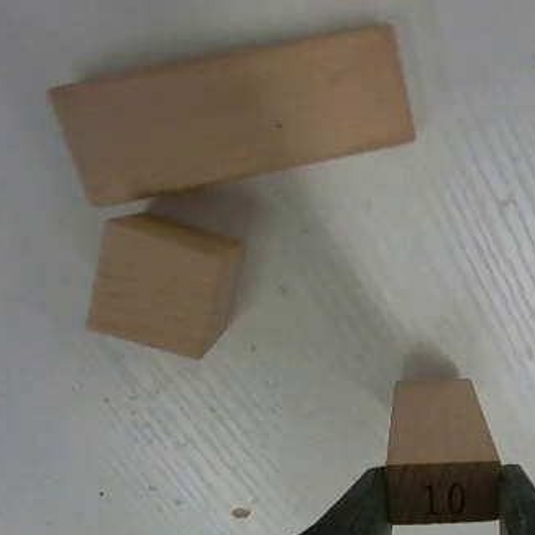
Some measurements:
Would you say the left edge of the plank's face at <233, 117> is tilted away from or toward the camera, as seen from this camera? Away
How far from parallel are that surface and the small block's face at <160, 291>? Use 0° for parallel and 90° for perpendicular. 1°
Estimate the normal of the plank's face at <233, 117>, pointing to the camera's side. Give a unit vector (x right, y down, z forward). [-0.14, 0.14, -0.98]
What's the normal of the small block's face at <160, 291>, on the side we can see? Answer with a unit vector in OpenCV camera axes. [-0.15, 0.15, -0.98]
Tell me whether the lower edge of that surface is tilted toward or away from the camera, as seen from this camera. Away
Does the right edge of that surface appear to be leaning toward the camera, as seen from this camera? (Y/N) Y
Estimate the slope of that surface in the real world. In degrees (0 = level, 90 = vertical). 0°
